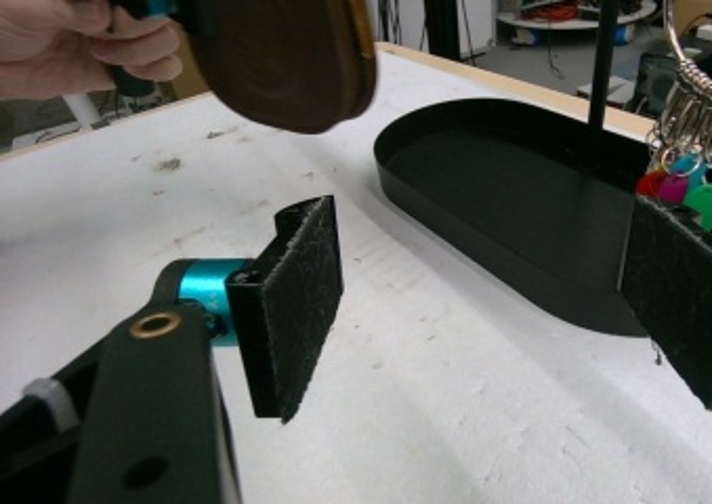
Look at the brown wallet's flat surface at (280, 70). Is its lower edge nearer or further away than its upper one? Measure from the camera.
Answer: further away
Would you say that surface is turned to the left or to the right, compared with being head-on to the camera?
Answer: left
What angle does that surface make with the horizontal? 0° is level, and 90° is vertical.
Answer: 90°
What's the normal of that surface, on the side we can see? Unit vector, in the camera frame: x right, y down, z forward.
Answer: (-0.56, 0.60, -0.57)
